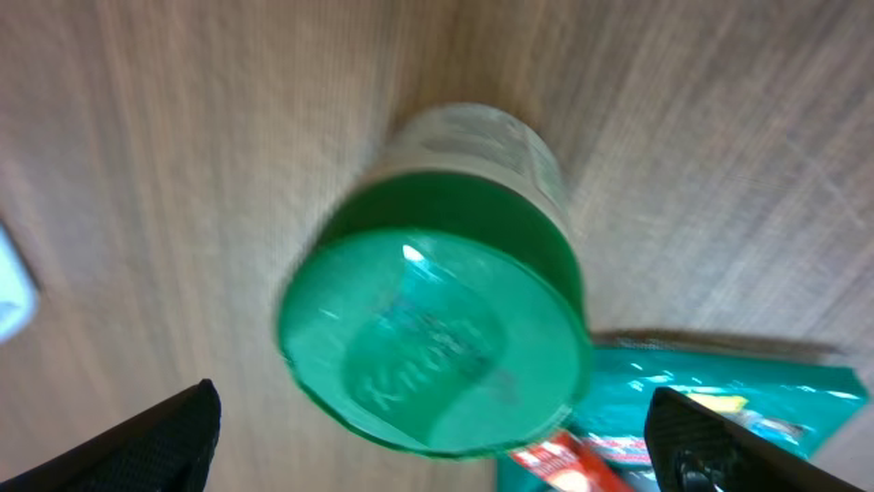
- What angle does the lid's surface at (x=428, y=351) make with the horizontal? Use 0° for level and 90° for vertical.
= 5 degrees
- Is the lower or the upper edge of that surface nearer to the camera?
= the upper edge
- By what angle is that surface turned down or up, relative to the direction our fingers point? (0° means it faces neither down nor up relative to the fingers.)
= down by 3 degrees
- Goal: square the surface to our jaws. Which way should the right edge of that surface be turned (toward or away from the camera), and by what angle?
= turn it away from the camera by 8 degrees
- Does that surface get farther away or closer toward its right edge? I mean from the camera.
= closer
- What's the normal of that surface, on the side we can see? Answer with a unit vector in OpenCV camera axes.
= [-0.14, 0.46, -0.88]
